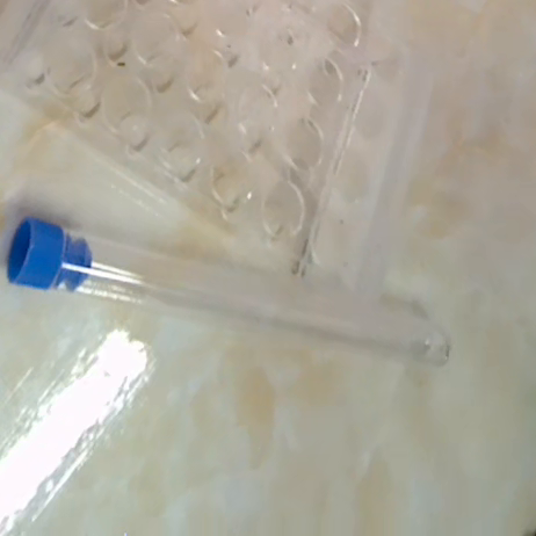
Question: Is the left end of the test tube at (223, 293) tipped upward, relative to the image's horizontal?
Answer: yes

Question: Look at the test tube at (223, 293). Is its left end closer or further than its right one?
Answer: closer

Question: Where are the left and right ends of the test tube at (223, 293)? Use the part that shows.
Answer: (9, 248) and (450, 340)

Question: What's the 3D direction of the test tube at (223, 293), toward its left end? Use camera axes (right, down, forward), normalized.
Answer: (-0.80, -0.14, -0.58)

